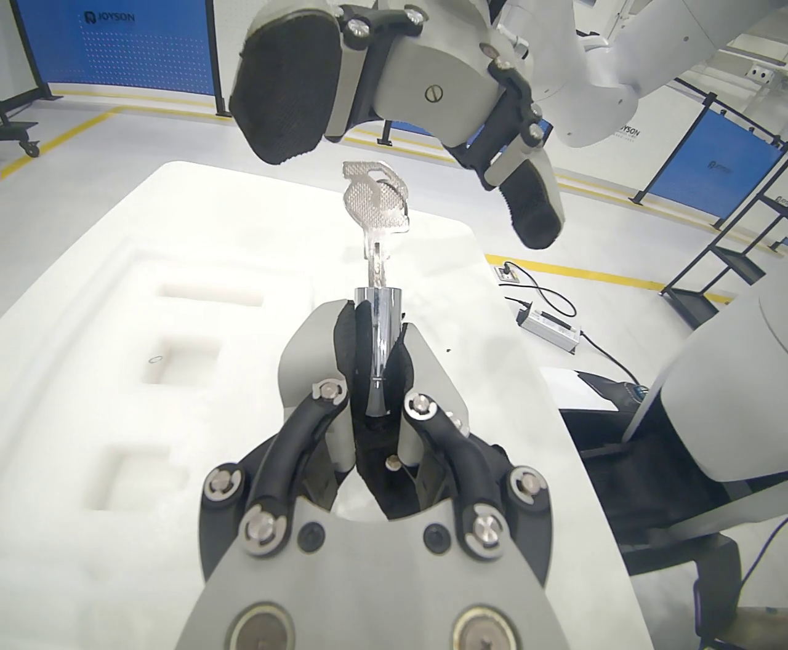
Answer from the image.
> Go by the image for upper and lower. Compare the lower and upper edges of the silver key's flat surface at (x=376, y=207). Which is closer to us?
The lower edge.
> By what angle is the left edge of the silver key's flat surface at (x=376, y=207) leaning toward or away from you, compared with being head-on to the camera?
Toward me by 6°.
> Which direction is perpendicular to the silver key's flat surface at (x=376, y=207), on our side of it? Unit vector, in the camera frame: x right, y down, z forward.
[0.15, -0.12, -0.98]
